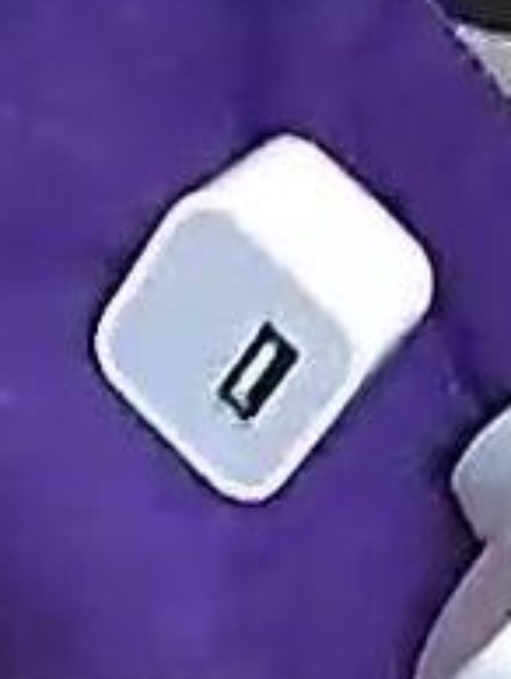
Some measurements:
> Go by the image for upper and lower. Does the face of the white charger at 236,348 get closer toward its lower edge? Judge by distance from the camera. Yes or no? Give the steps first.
Normal (right, down, forward): (-0.30, 0.29, -0.91)
Result: No
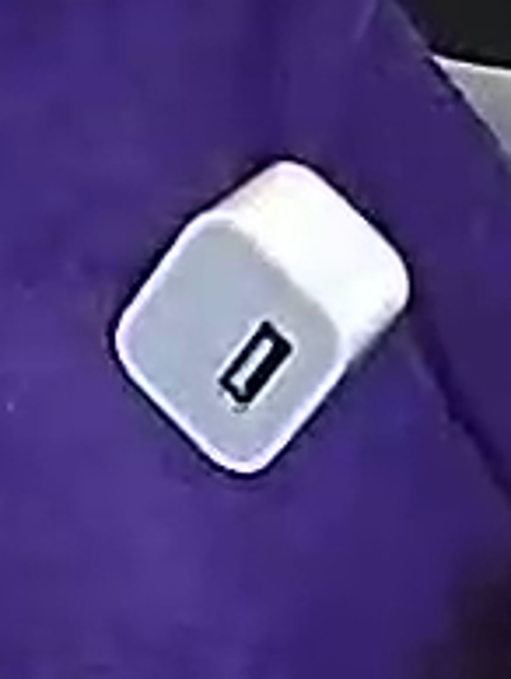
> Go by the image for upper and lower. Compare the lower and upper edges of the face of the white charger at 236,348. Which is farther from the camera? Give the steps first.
Normal (right, down, forward): (-0.30, 0.28, -0.91)
Result: Lower
